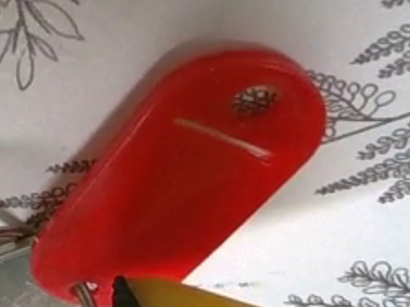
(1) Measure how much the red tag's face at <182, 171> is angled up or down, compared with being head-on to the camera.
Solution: 44° down
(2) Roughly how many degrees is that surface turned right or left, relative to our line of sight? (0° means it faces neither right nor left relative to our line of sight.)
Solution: 7° right
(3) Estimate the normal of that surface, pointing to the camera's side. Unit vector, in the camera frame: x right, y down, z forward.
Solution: (0.11, 0.67, -0.73)
